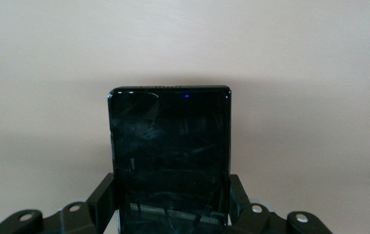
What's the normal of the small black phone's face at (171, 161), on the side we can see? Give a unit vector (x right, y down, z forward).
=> x=-0.06, y=0.22, z=-0.97
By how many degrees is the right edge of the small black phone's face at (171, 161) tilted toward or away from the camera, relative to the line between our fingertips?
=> 3° toward
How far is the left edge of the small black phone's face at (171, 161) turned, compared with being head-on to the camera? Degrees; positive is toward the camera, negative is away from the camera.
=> -7
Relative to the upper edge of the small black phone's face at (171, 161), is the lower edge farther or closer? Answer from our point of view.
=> farther
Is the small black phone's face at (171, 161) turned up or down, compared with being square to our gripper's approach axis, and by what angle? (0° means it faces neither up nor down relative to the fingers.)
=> 3° down
